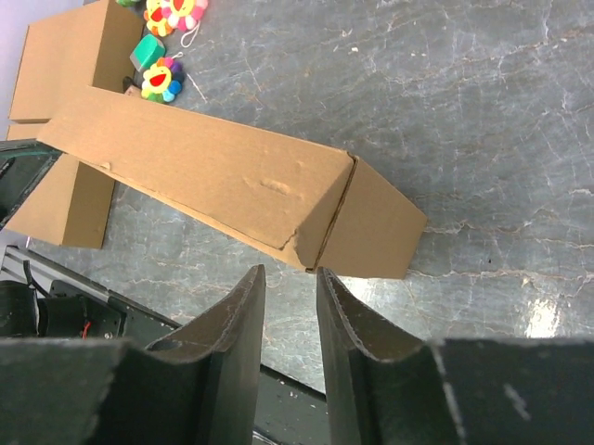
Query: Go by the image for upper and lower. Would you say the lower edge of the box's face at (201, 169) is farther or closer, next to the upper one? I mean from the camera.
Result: Closer
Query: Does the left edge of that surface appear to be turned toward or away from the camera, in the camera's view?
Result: Away from the camera
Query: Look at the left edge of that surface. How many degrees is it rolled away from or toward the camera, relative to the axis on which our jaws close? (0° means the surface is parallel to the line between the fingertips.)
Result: Away from the camera by 17 deg
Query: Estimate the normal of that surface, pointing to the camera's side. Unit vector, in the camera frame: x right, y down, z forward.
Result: [-0.29, -0.54, -0.79]
